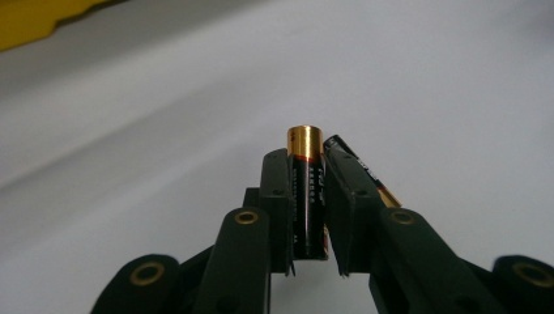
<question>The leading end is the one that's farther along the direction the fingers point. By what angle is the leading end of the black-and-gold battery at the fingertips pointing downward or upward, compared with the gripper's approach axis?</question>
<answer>Upward by 48 degrees.</answer>
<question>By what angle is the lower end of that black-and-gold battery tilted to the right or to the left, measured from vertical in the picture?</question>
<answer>To the right by 3 degrees.</answer>
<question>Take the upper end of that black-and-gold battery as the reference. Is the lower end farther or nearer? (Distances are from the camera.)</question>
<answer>Nearer.</answer>
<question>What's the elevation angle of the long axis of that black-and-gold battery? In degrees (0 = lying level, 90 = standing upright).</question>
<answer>2 degrees.</answer>
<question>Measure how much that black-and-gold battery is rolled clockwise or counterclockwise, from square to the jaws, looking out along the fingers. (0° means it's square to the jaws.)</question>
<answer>Counterclockwise by 1 degree.</answer>
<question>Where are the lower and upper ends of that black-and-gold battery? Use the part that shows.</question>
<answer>(310,259) and (303,126)</answer>
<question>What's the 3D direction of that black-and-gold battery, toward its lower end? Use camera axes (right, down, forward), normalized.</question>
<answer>(0.01, 0.91, -0.42)</answer>
